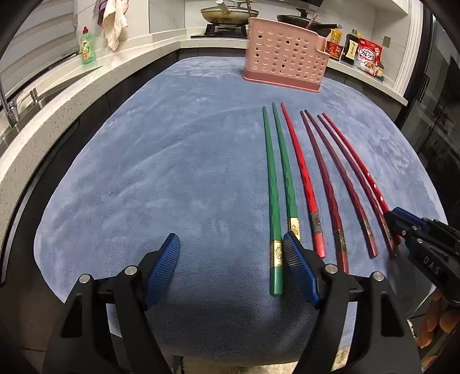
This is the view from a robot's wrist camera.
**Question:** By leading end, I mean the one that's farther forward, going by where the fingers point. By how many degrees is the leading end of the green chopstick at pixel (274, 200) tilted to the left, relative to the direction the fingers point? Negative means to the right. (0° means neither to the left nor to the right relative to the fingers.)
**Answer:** -6

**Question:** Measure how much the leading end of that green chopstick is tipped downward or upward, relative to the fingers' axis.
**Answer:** 37 deg upward

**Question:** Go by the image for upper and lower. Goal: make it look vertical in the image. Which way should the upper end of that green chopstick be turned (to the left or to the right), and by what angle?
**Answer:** turn it 4 deg to the right

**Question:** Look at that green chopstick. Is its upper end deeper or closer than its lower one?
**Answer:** deeper

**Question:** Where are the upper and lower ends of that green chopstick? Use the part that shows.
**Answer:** (263, 106) and (275, 295)

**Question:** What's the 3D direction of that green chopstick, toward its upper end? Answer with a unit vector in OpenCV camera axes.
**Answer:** [0.09, -0.79, 0.61]

